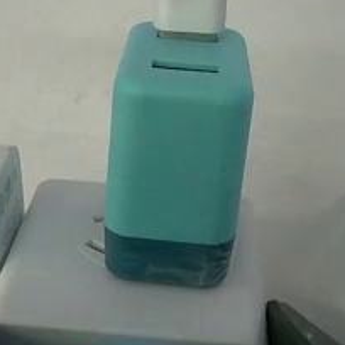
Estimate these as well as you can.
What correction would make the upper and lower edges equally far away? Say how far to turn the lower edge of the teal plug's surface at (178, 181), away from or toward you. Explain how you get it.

Normal (right, down, forward): [-0.03, 0.41, -0.91]
Result: Turn it toward me by 25°

